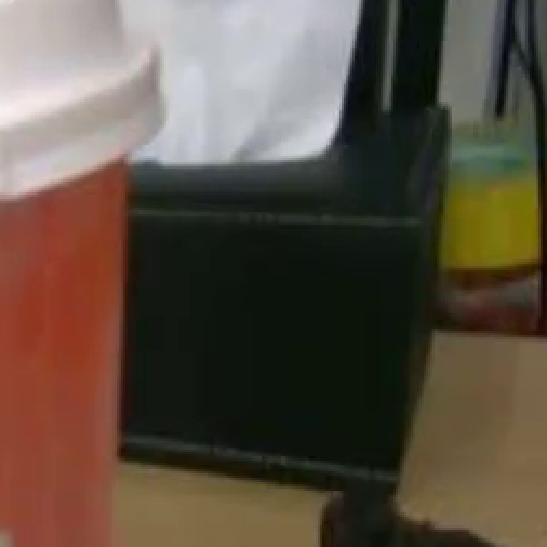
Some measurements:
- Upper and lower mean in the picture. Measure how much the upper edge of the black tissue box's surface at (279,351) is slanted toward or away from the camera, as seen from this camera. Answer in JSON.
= {"direction": "toward", "degrees": 18}
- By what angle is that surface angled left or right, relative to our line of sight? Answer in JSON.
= {"direction": "left", "degrees": 8}
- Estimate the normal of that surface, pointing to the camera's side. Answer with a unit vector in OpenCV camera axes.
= (-0.13, 0.25, -0.96)
